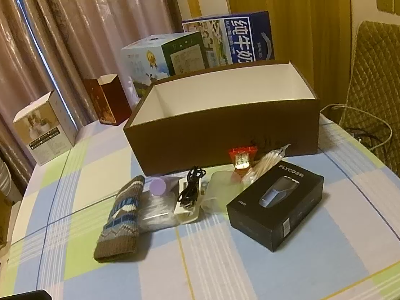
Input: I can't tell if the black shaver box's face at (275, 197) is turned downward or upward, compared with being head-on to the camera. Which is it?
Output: Upward
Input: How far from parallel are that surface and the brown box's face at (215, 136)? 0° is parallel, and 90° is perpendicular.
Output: 89°
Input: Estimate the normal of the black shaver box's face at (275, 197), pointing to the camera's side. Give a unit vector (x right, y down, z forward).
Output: x=-0.24, y=-0.81, z=-0.53
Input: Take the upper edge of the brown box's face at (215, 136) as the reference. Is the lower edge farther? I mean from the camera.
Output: Yes
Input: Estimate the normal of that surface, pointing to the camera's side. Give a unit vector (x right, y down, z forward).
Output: x=-0.07, y=0.58, z=-0.81
